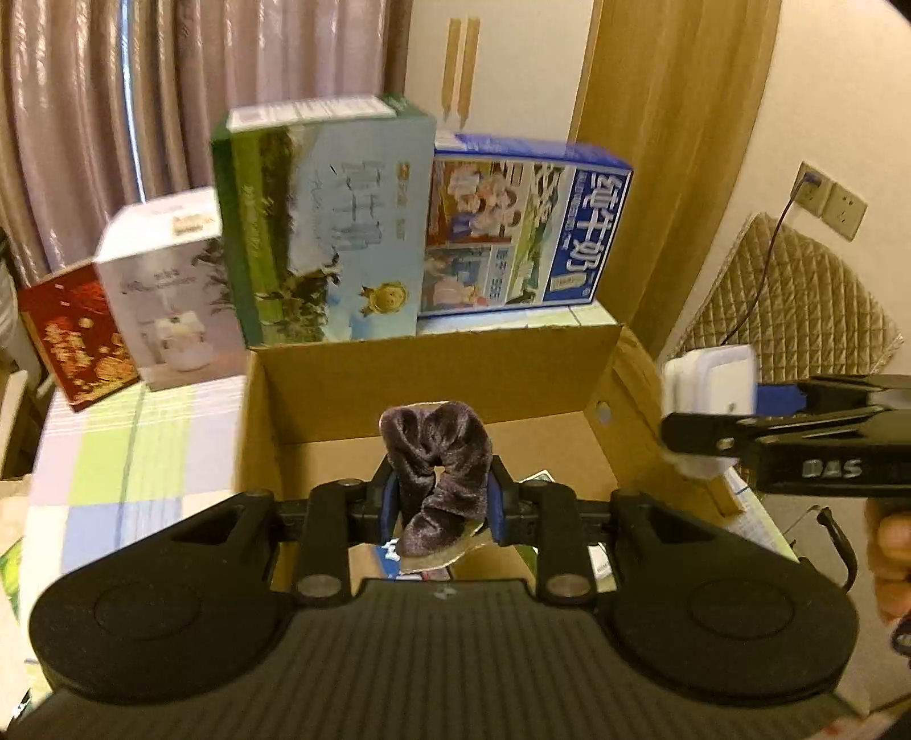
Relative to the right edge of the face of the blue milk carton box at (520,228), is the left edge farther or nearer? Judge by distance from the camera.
Nearer
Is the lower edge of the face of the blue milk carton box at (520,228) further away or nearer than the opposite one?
Further away
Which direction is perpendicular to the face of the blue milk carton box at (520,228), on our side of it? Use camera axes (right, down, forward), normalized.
x=0.29, y=0.69, z=-0.67
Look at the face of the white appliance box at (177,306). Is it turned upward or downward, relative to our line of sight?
Downward
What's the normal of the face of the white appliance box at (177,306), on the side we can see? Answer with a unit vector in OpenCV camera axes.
x=0.39, y=0.69, z=-0.61
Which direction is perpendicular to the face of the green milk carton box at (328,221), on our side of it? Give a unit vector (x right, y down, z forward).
x=0.40, y=0.70, z=-0.60
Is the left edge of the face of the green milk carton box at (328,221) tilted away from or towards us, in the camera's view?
Towards us
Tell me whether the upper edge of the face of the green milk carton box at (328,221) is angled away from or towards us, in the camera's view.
Towards us
